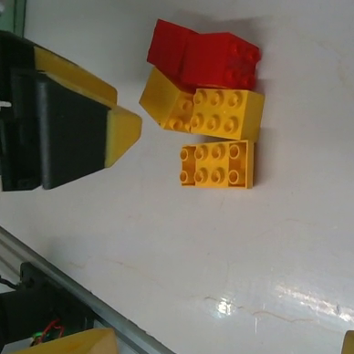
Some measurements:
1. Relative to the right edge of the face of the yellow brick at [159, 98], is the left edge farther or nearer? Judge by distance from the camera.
Farther
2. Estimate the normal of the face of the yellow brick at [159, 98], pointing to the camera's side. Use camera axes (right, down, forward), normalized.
x=-0.74, y=-0.02, z=-0.67
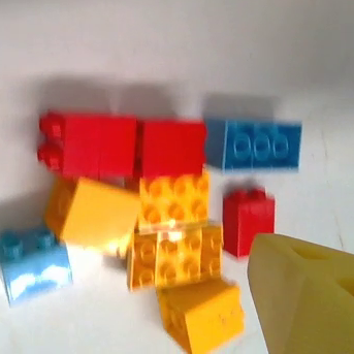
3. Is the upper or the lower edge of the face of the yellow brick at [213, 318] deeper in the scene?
The lower edge
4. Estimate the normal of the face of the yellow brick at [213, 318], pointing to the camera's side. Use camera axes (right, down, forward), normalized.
x=0.56, y=0.20, z=-0.81
